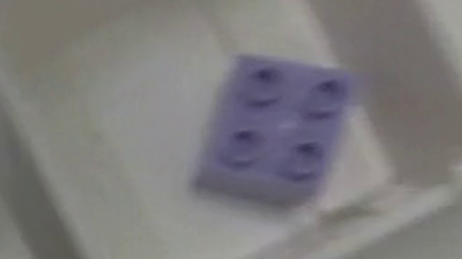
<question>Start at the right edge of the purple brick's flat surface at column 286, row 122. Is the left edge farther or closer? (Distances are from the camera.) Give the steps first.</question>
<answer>Normal (right, down, forward): x=0.17, y=-0.19, z=-0.97
Result: closer</answer>
